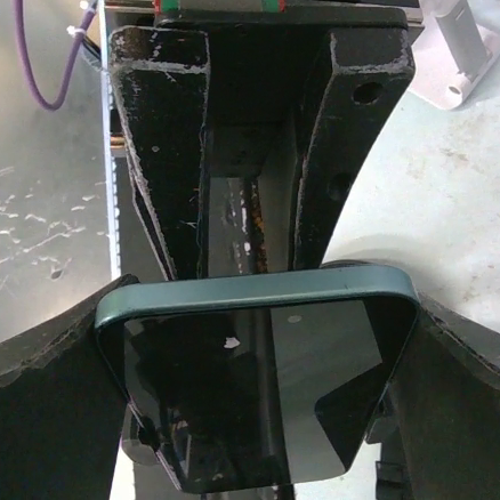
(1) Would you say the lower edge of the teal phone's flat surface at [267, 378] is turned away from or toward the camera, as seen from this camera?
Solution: Away from the camera
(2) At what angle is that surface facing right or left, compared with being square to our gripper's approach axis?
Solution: 4 degrees right
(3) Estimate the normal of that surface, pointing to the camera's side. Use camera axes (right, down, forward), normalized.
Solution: x=0.06, y=0.72, z=-0.69
